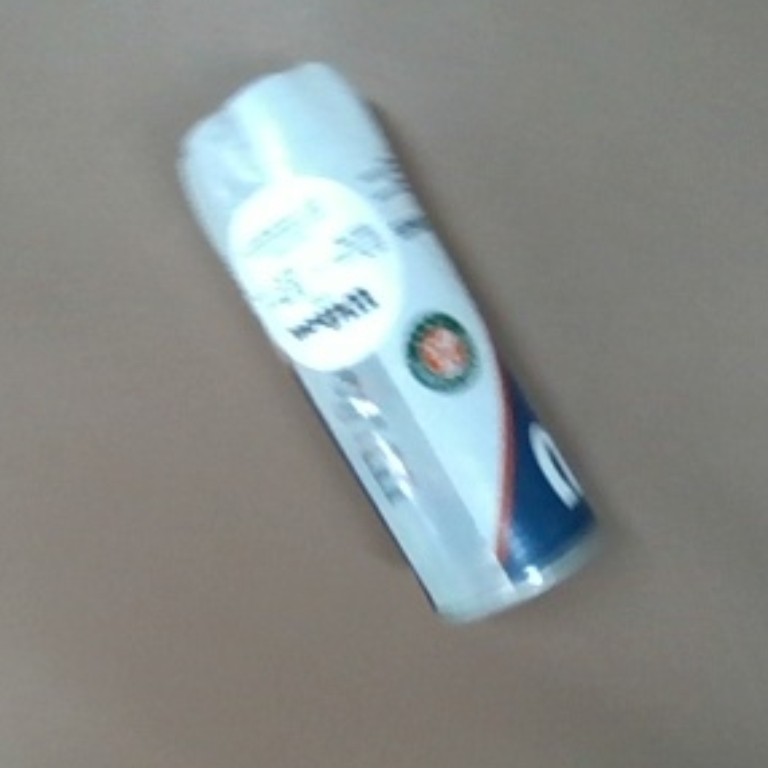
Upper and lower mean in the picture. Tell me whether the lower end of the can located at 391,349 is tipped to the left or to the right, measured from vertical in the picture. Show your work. Ends: lower 534,595; upper 240,90
Result: to the right
